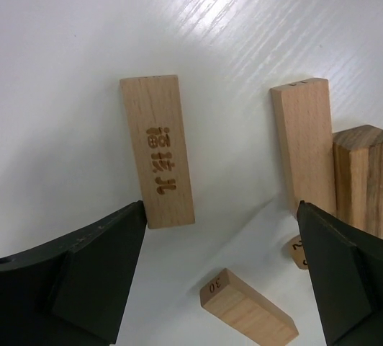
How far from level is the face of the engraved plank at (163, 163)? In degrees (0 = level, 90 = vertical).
0 degrees

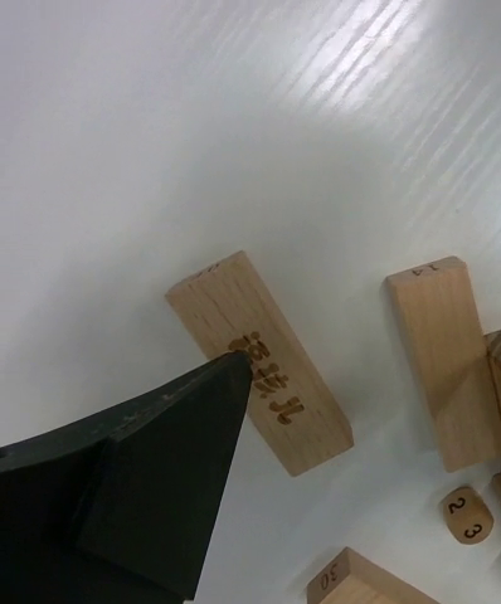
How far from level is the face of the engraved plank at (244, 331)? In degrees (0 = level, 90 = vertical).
4 degrees

